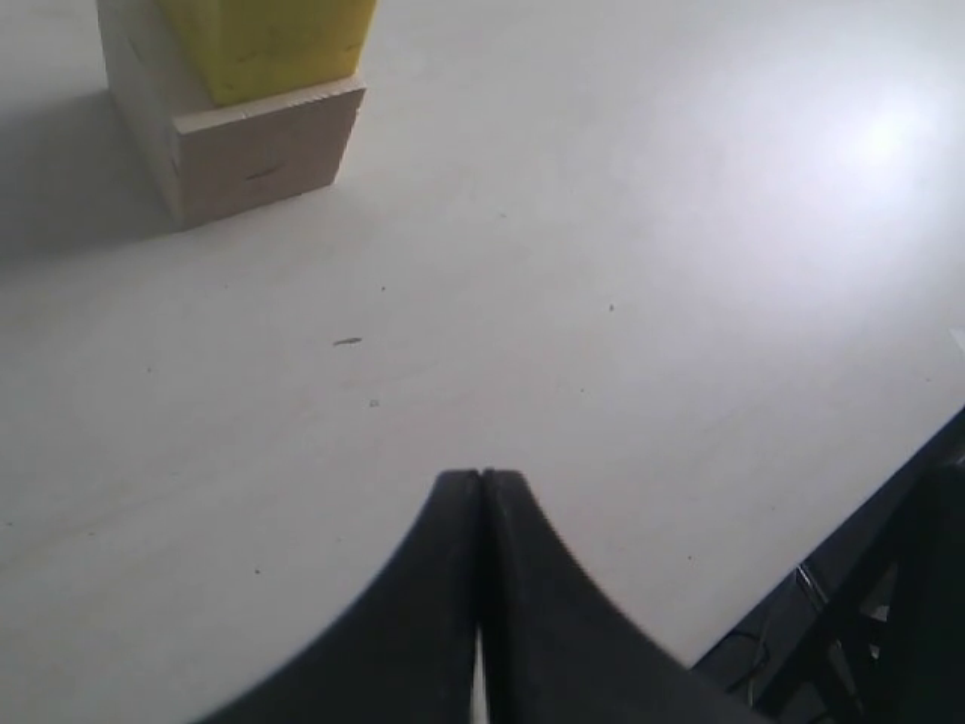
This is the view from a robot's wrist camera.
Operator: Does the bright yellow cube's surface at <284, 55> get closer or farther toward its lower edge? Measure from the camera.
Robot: farther
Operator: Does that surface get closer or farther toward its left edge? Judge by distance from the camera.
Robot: closer
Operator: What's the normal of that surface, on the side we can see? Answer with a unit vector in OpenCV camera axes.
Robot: x=0.47, y=0.87, z=-0.13
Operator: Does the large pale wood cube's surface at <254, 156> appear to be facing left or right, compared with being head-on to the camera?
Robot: right
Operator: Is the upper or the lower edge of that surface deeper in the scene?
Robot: lower
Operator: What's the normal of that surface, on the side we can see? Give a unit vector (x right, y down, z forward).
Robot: x=0.48, y=0.87, z=-0.10
